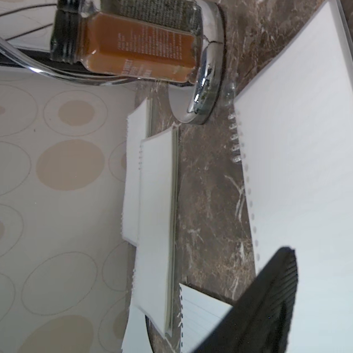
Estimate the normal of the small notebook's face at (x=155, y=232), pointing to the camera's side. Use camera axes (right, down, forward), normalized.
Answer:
x=-0.96, y=0.03, z=-0.27
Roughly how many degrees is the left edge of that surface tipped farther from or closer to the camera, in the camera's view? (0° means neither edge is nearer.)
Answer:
77° farther
